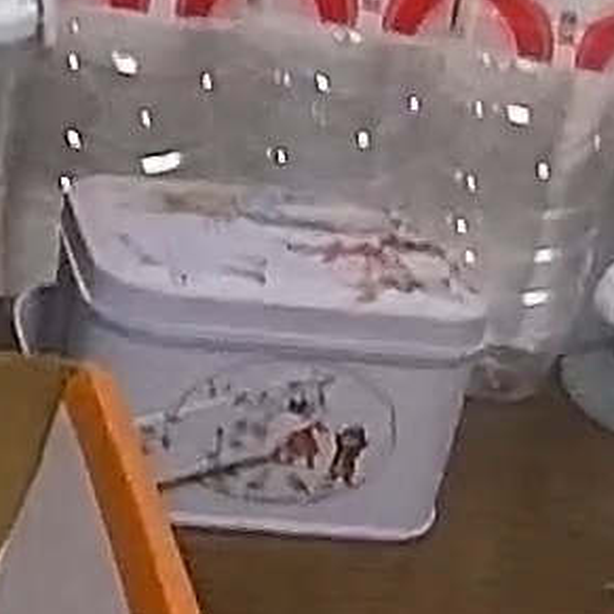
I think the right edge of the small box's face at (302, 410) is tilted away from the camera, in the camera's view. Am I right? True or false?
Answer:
True
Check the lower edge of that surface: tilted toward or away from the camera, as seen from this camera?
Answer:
Away from the camera
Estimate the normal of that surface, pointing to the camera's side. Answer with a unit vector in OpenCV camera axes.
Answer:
[0.29, 0.36, -0.89]
